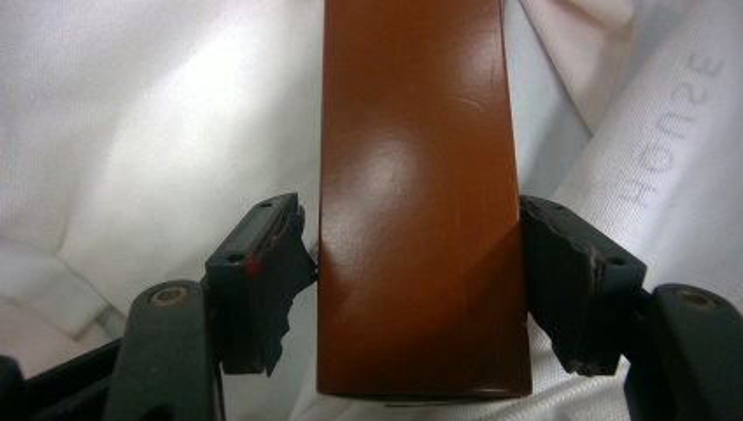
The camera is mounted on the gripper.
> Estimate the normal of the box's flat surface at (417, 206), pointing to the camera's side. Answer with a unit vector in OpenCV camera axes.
x=-0.04, y=-0.17, z=-0.98
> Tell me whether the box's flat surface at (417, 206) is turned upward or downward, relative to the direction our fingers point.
up
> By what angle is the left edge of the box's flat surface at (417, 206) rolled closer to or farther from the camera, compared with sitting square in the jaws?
farther by 2°
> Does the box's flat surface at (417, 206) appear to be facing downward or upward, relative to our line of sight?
up
